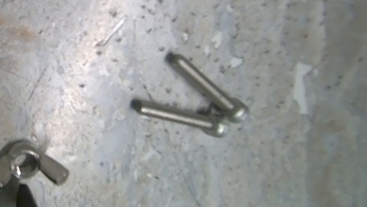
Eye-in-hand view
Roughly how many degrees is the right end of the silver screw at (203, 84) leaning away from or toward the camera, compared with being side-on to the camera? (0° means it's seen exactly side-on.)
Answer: Away from the camera by 42°.
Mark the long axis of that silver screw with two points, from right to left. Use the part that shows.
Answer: (244, 120) and (169, 53)
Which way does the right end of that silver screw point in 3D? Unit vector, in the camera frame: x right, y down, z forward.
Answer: [0.55, 0.51, 0.66]
